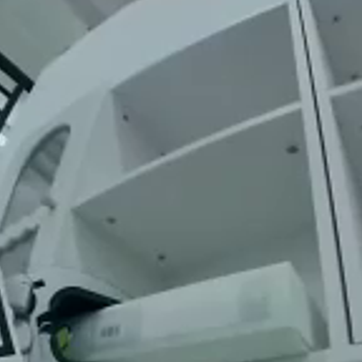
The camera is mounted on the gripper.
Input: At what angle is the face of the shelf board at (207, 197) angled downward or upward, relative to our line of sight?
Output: down by 47°
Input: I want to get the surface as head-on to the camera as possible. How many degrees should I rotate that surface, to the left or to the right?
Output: turn it right by 5°
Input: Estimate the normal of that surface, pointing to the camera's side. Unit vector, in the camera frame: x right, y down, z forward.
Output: [-0.10, 0.71, -0.70]
